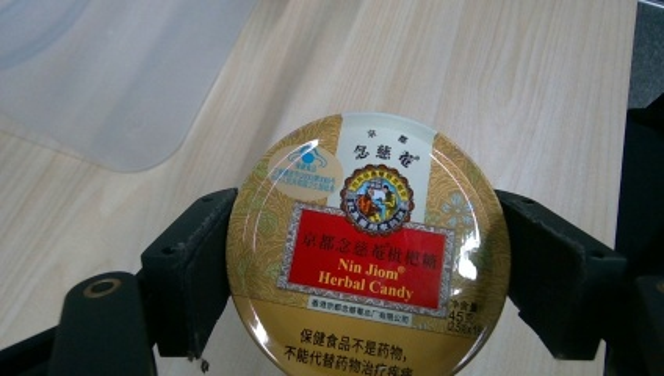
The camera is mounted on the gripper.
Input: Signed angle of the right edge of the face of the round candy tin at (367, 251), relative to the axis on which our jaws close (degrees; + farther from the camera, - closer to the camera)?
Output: -1
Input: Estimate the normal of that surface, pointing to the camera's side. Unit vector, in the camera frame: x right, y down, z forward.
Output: [-0.02, -0.16, -0.99]
